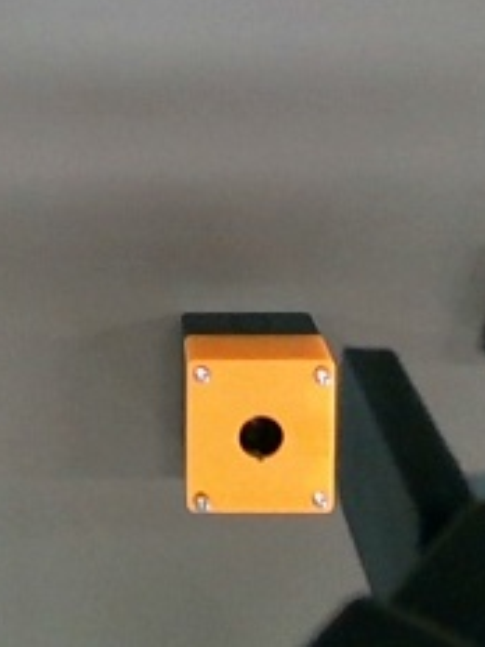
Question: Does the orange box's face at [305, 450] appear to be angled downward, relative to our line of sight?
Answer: Yes.

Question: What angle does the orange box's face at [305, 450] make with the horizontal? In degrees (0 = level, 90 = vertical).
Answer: 2°.

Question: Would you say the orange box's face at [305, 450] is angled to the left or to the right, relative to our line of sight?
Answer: To the right.

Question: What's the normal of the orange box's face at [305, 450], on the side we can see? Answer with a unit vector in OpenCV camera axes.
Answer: (0.09, 0.35, -0.93)

